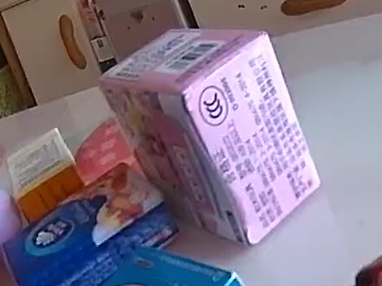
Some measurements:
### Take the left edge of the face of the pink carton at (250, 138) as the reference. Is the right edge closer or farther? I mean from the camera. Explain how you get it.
Normal (right, down, forward): [0.42, 0.20, -0.89]
Result: farther

